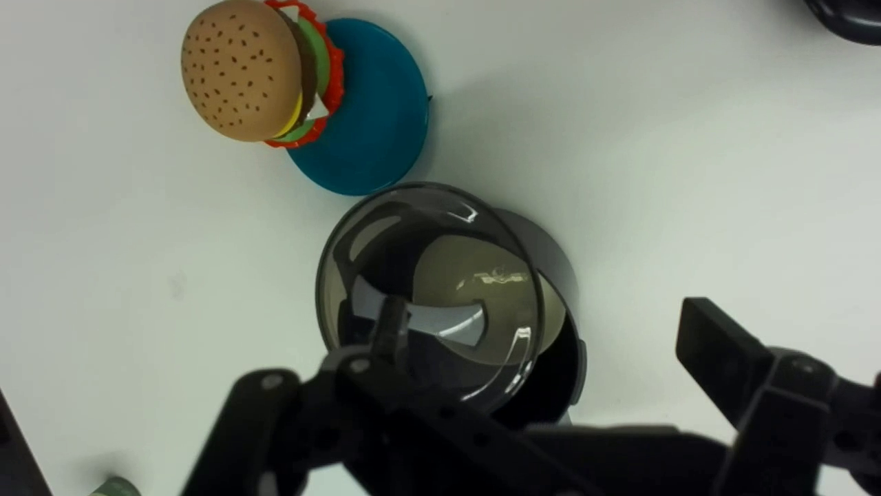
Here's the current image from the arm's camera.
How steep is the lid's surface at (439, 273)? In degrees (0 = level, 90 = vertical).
12°
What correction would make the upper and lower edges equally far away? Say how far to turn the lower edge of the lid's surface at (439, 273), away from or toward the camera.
Turn it toward the camera by 10°
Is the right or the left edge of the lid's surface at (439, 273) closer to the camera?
The right edge
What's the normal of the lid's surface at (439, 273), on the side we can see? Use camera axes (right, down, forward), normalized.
x=-0.40, y=0.11, z=-0.91
